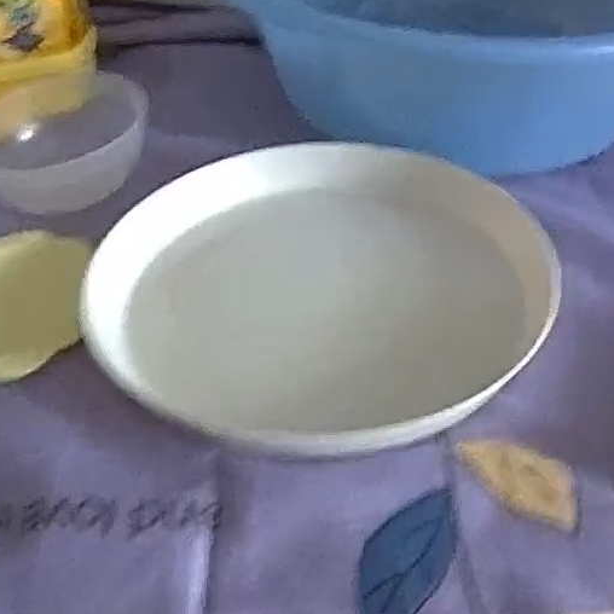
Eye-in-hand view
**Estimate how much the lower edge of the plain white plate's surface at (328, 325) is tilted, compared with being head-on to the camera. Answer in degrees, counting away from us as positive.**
-48

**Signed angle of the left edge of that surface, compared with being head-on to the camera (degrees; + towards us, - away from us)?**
-2

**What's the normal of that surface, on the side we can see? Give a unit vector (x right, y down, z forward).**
(-0.04, -0.75, -0.66)

